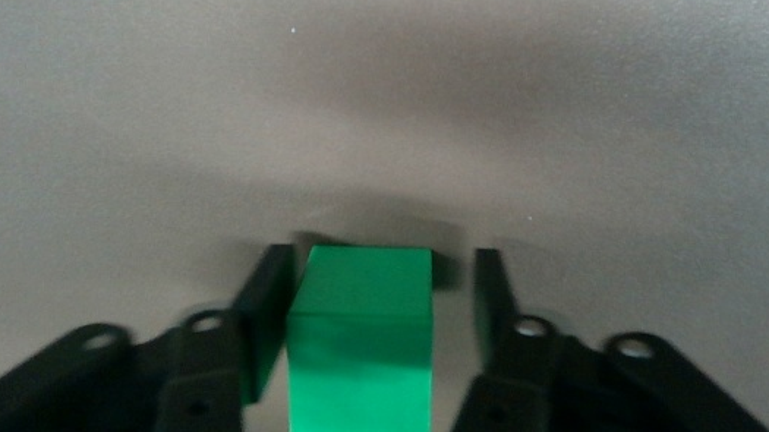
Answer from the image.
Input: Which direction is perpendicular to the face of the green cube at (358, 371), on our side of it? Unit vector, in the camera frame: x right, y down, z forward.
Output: [-0.08, 0.37, -0.93]
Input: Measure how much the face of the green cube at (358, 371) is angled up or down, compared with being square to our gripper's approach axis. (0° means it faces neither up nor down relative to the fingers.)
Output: down by 4°
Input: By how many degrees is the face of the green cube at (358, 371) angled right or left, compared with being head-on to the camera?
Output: left by 8°
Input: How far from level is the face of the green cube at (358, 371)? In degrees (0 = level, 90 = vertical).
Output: 2°
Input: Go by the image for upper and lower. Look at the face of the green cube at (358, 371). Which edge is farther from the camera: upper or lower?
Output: lower
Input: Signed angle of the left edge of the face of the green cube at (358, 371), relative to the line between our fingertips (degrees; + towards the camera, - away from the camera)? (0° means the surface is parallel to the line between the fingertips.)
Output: -1
